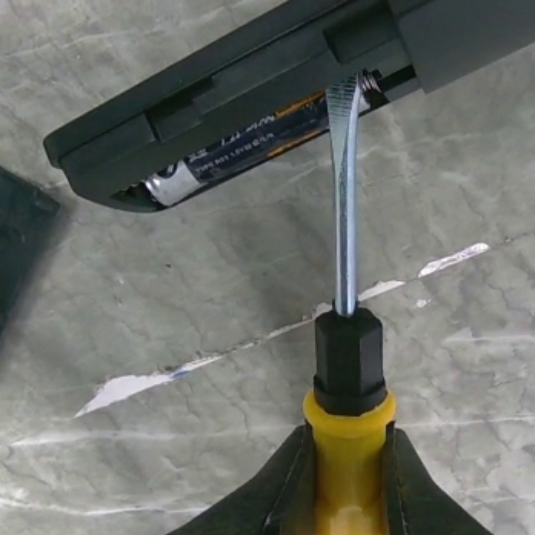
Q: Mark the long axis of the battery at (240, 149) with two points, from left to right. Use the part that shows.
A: (149, 193) and (329, 106)
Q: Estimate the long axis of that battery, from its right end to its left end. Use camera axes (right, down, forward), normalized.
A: [-0.88, 0.41, 0.21]
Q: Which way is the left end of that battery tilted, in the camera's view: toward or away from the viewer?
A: Away.
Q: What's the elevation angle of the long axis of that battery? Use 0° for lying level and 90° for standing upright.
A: 3 degrees.
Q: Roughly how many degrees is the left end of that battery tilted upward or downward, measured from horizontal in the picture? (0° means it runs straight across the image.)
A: 26 degrees down.
